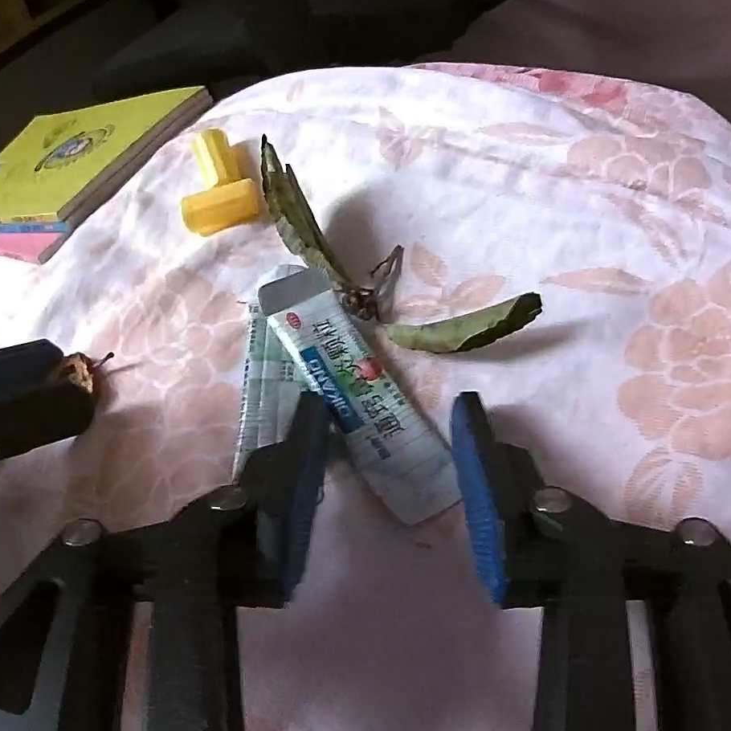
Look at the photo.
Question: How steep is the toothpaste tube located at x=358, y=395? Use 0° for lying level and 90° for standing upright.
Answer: 13°

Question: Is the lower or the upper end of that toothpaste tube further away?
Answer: the upper end

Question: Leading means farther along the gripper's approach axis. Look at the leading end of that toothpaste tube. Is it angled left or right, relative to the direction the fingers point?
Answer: left

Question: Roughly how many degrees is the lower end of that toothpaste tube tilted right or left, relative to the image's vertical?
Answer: 33° right

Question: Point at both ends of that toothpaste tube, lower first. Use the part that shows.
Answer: x=438, y=514 and x=282, y=273

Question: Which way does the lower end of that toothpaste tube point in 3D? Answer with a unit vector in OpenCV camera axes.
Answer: [0.51, 0.78, -0.37]

